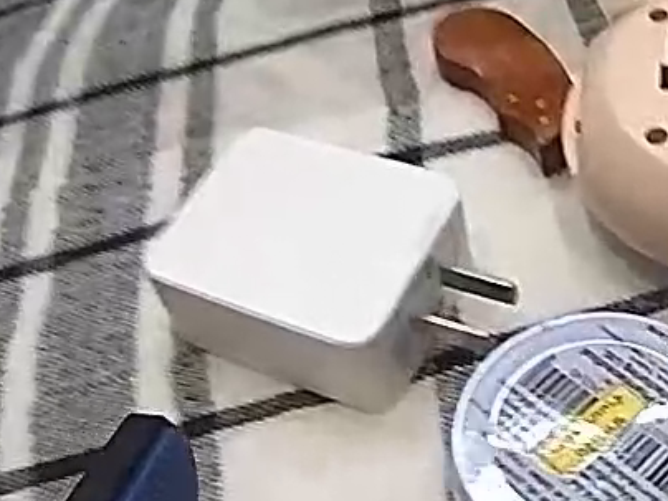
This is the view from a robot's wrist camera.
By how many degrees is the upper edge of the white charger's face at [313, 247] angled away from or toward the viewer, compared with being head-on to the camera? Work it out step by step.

Normal (right, down, forward): (-0.20, -0.64, -0.74)
Result: Away by 41°.

